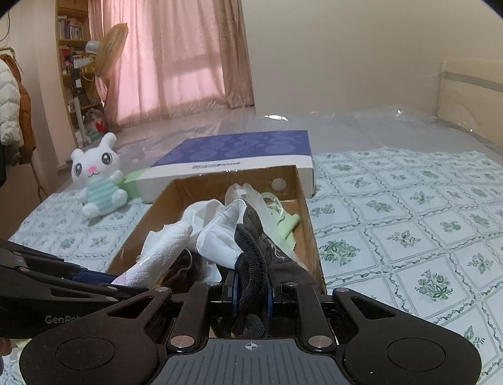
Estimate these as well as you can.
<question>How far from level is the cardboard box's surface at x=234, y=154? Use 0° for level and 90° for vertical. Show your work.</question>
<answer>Normal (right, down, forward): (-0.13, -0.88, -0.46)
Up: (-0.12, -0.88, -0.46)
Result: 0°</answer>
